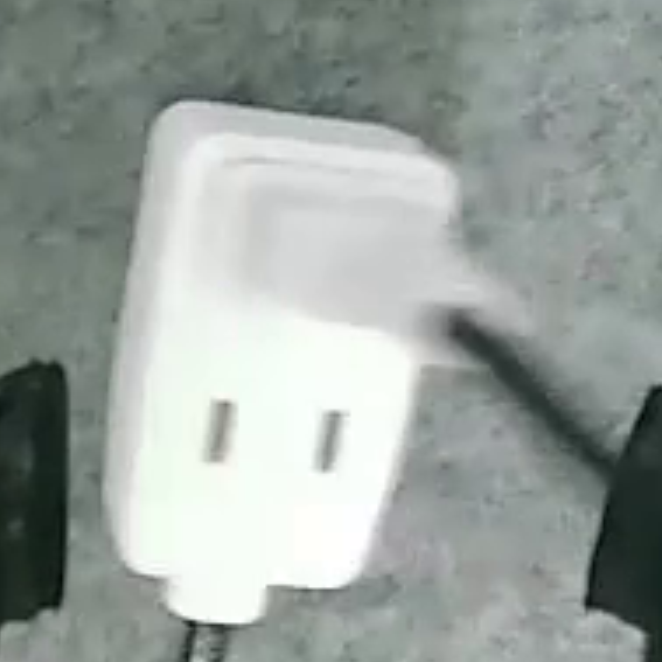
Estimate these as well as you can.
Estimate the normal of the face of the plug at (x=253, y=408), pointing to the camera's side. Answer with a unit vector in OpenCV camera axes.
x=0.18, y=0.42, z=-0.89
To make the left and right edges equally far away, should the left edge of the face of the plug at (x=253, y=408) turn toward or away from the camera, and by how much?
Turn it away from the camera by 9 degrees.
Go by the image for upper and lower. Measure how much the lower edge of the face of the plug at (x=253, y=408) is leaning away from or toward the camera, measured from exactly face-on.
Away by 28 degrees.
